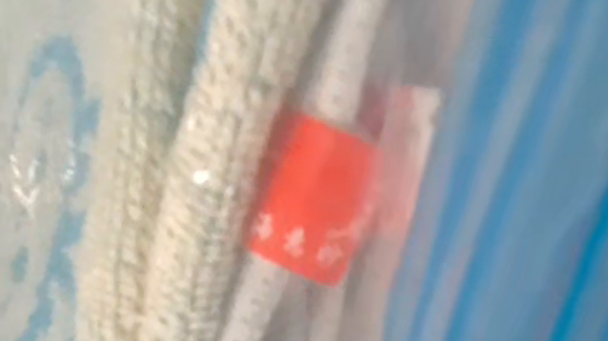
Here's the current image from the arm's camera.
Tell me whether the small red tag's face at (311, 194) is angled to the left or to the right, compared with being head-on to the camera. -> left
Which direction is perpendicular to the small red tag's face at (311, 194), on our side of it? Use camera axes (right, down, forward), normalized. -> x=-0.28, y=0.11, z=-0.95
